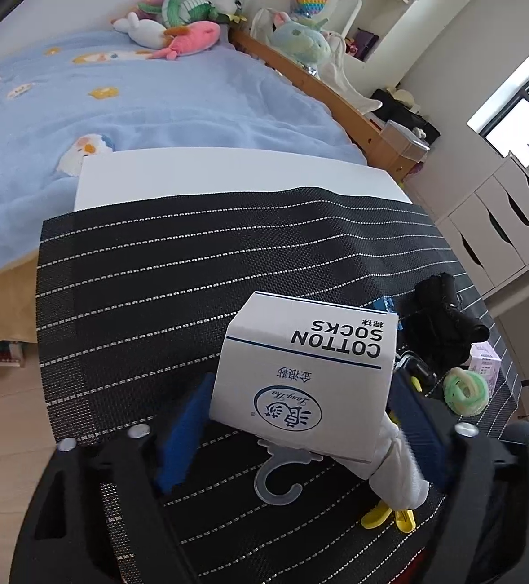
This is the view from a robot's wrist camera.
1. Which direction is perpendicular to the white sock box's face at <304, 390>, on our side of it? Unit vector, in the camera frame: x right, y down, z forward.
(-0.31, -0.28, -0.91)
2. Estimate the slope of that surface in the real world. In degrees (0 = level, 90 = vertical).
40°.
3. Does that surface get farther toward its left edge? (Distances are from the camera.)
Yes.
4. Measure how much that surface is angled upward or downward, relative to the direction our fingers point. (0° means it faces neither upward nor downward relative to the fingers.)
29° up.
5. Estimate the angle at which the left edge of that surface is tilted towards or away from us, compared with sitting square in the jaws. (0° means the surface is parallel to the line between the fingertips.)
11° away.
